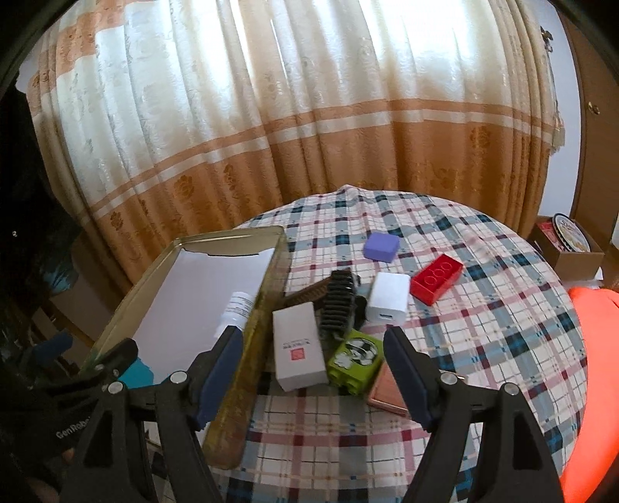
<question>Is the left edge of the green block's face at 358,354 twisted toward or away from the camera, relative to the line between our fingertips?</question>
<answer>Away.</answer>
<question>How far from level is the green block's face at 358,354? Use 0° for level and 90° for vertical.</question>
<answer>3°.</answer>
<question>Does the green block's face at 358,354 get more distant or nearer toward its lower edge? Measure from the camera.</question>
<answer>Nearer.</answer>
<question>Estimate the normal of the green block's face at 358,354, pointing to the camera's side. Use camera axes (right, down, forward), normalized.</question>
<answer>(-0.21, -0.78, -0.58)</answer>
